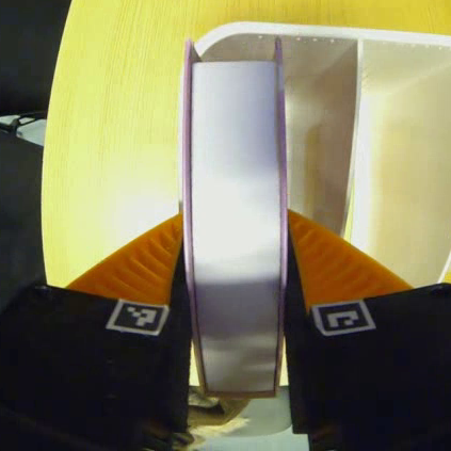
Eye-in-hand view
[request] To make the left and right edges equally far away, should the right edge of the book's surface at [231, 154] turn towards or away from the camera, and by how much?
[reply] Turn it away from the camera by 1°
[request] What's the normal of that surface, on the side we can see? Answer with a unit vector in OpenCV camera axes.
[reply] x=-0.04, y=0.23, z=-0.97
